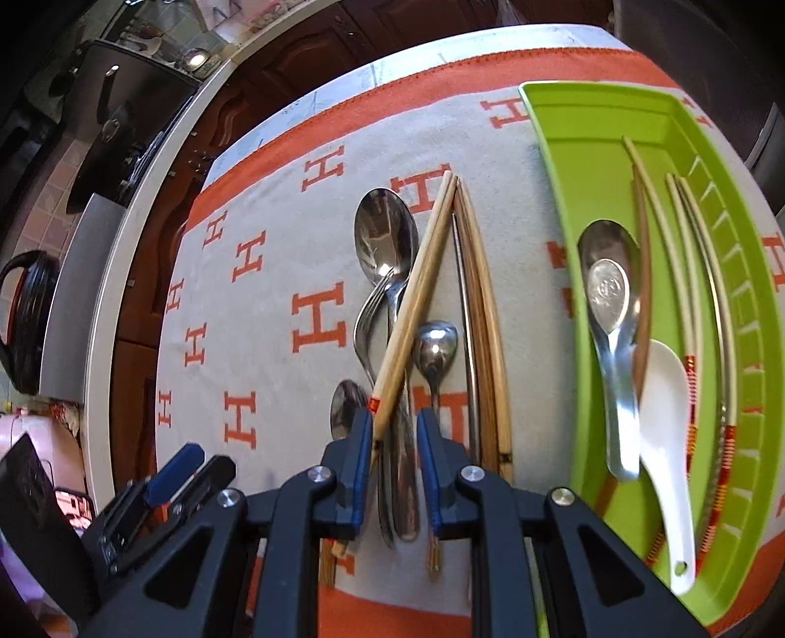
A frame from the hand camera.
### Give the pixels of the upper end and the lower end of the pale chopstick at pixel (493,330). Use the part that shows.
(462,179) and (506,484)

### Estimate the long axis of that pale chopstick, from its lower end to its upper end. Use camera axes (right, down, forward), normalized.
x=-0.05, y=-0.94, z=0.34

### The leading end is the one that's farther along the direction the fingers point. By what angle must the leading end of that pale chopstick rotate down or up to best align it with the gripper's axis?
turn it down by 59 degrees

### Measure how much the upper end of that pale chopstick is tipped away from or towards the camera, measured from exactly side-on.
away by 20 degrees

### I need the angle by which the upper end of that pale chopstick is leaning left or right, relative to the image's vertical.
left by 8 degrees

